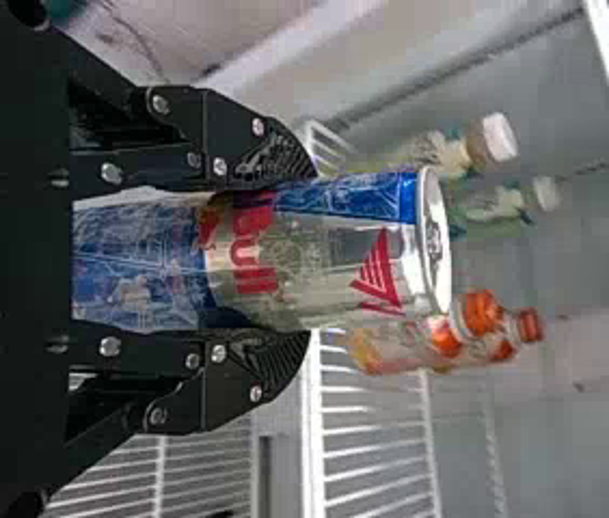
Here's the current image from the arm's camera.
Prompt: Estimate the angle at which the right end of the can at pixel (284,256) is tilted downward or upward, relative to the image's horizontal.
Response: 4° up

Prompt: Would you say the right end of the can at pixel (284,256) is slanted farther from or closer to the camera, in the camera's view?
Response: closer

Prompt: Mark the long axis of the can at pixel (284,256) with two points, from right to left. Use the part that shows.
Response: (449,245) and (69,271)

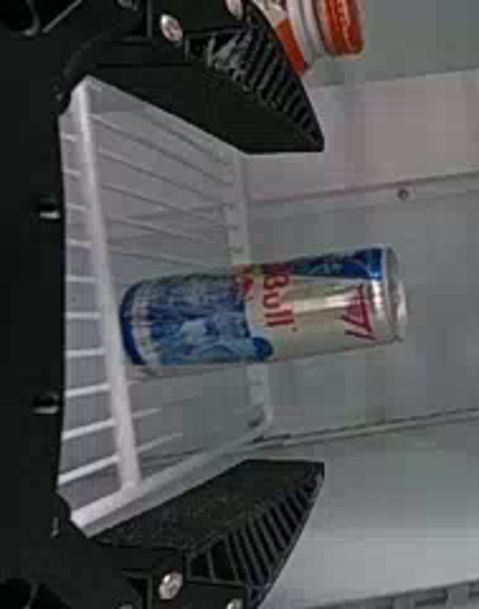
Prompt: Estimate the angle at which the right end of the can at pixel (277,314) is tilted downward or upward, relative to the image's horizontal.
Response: 8° up

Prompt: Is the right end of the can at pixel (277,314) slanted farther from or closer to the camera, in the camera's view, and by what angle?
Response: 22° closer

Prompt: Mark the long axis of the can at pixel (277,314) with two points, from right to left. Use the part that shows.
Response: (404,296) and (124,335)

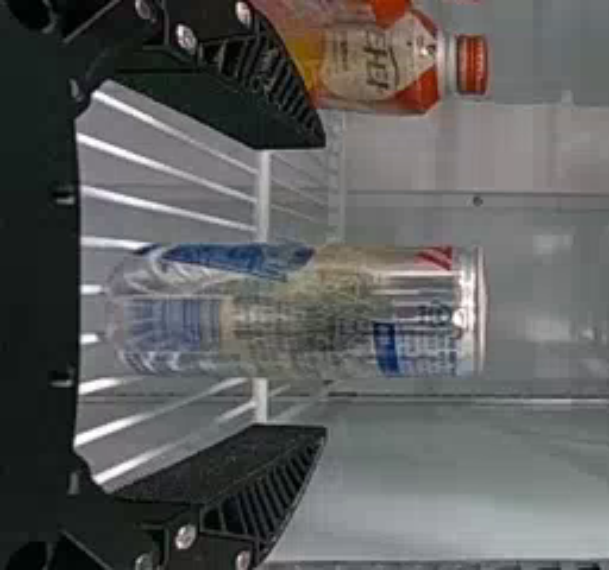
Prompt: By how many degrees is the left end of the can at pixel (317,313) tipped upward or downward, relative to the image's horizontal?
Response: 1° down

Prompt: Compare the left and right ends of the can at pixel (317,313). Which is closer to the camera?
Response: right

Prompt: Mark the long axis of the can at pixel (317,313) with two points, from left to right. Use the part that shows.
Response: (107,316) and (484,310)

